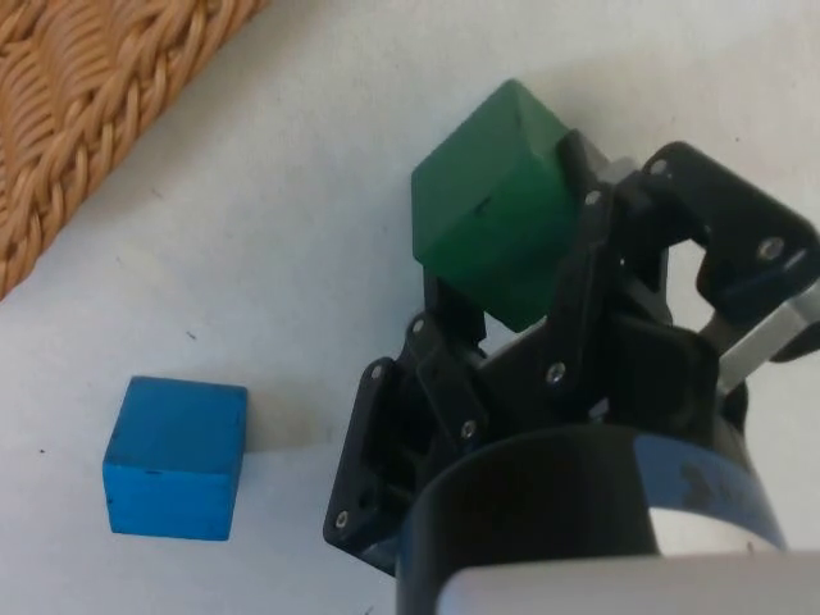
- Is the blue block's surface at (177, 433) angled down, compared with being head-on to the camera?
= no
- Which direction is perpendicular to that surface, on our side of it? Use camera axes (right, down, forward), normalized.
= (0.19, -0.73, -0.65)
